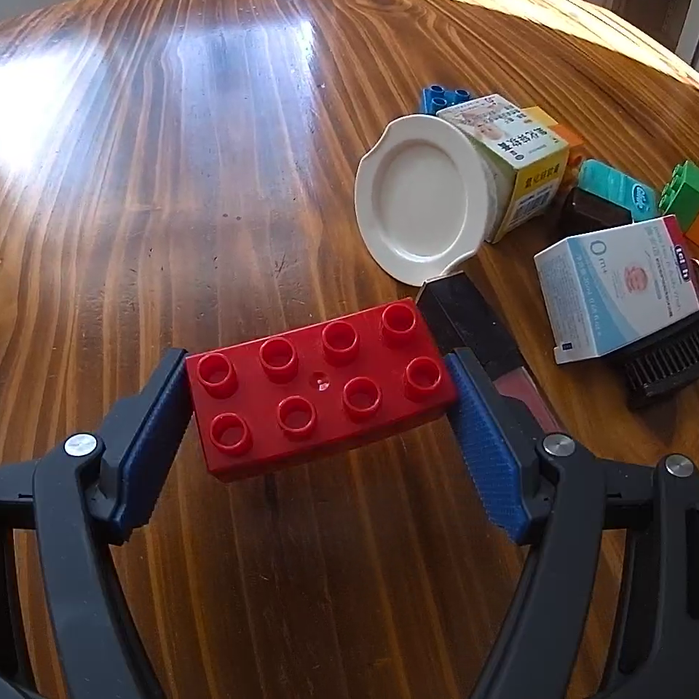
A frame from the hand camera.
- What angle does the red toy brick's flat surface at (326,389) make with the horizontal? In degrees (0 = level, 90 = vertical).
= 5°
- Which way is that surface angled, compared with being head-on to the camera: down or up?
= up
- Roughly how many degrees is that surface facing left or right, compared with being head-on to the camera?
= 1° right
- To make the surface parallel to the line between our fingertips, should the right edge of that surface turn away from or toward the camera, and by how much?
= turn it 1° away from the camera
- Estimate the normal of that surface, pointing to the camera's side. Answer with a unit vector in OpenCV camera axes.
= (0.06, -0.41, -0.91)
